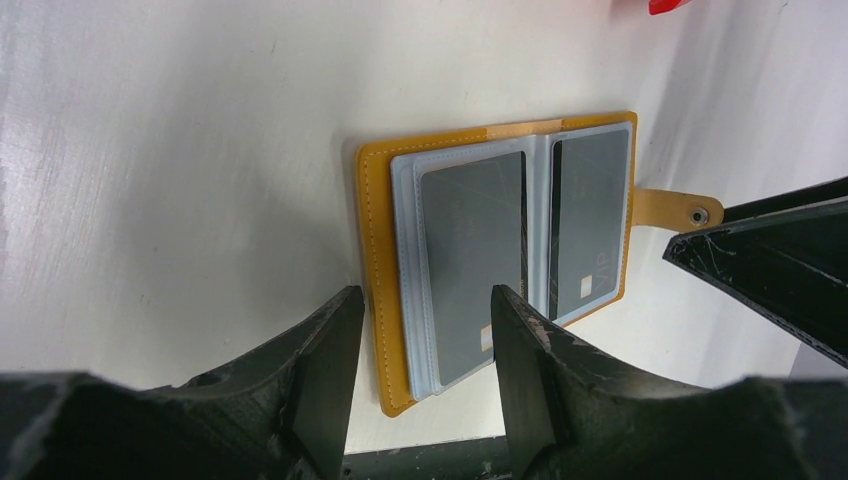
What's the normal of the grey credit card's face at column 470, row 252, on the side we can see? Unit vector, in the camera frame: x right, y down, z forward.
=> [0.53, 0.18, -0.83]
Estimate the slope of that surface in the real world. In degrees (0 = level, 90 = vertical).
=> 3°
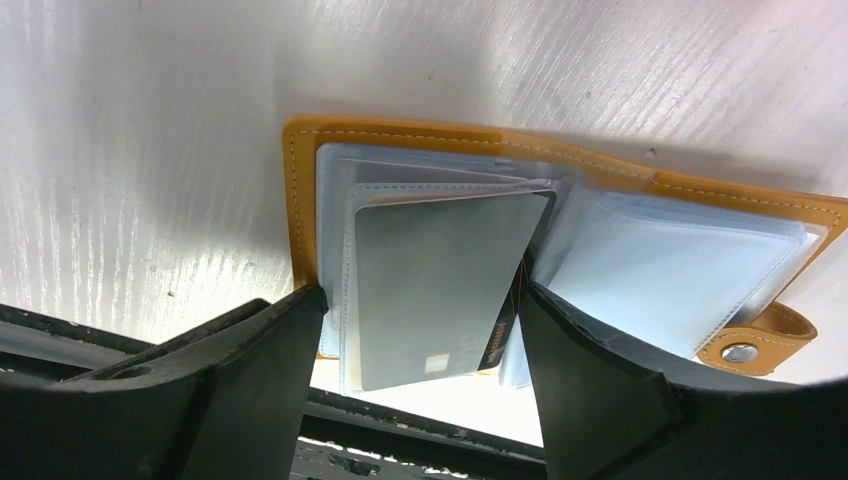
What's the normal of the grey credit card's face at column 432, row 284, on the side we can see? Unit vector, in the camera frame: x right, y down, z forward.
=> [0.12, 0.58, -0.80]
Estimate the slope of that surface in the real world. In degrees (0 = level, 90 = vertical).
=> 7°
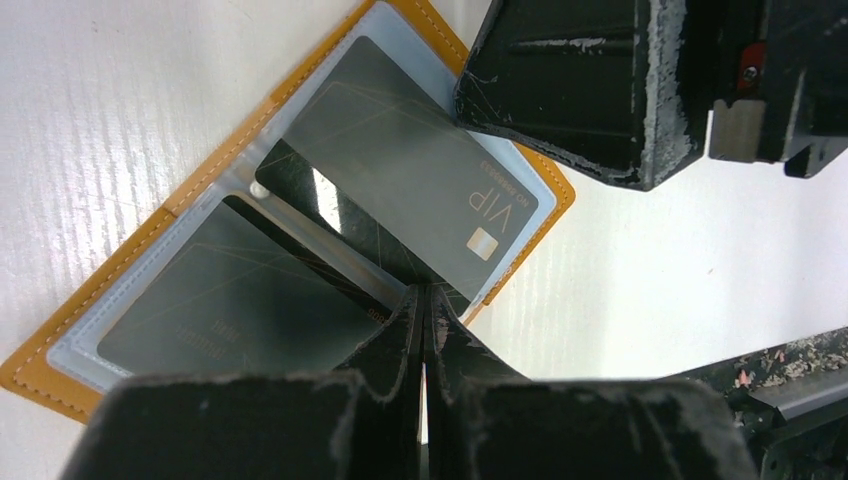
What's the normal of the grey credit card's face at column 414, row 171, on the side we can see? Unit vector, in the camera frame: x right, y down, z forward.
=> [0.36, 0.13, -0.92]
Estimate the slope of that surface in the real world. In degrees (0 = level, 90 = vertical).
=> 1°
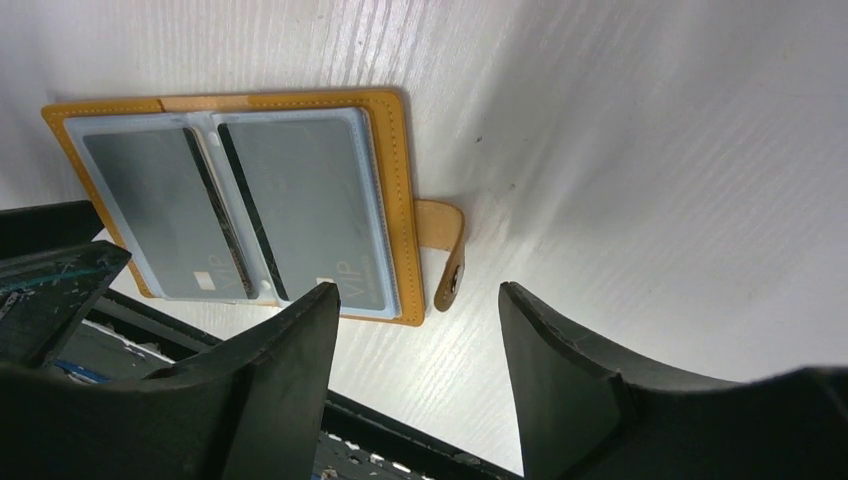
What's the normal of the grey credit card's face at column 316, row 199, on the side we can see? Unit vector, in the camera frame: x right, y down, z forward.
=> [-0.23, 0.51, -0.83]
